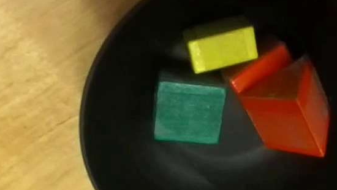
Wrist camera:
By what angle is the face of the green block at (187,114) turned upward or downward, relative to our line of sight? 23° down
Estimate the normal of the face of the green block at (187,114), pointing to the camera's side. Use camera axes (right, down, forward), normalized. x=0.03, y=0.35, z=-0.94
